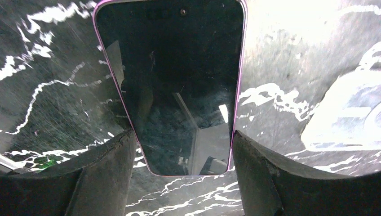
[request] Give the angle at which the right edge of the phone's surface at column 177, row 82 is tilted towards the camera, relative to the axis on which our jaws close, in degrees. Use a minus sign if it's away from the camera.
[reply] 0
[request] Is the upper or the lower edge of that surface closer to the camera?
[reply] Upper.
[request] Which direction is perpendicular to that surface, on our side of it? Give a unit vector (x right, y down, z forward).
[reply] (0.02, 0.65, -0.76)
